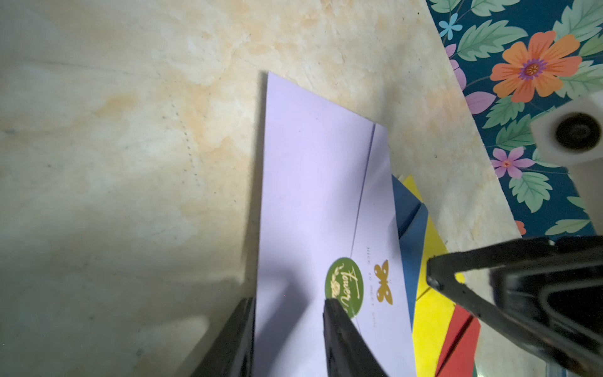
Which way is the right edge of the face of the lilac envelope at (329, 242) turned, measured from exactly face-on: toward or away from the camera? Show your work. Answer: Normal (right, down, forward): x=0.55, y=-0.20, z=-0.81
Result: away
